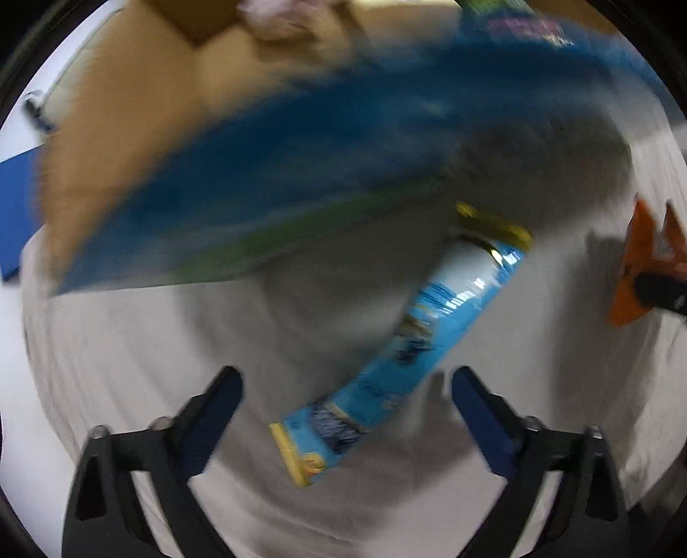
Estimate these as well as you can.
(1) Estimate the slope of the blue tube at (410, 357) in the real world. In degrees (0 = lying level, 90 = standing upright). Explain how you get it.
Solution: Ends: lower (293, 480); upper (506, 216)
Axis, upper to lower (right, down, forward): (-0.59, 0.80, 0.05)
Up: (-0.15, -0.02, -0.99)
Result: 1°.
